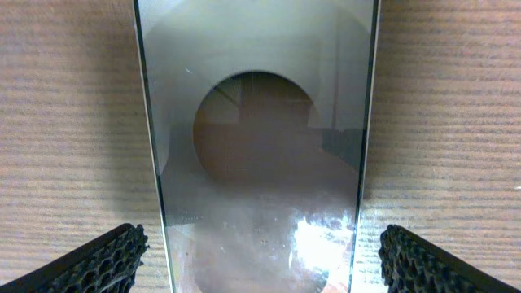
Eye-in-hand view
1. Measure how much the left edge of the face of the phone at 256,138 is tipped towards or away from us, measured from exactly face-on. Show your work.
Normal (right, down, forward): x=-0.02, y=0.27, z=-0.96
Result: 2° away.
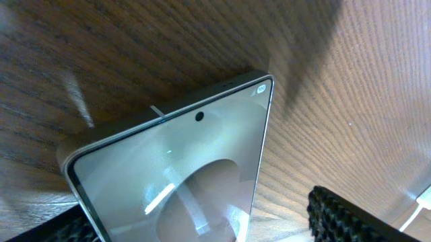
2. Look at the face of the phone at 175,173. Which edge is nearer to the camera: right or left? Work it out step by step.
Normal (right, down, forward): x=0.58, y=0.45, z=-0.68
Result: Left.
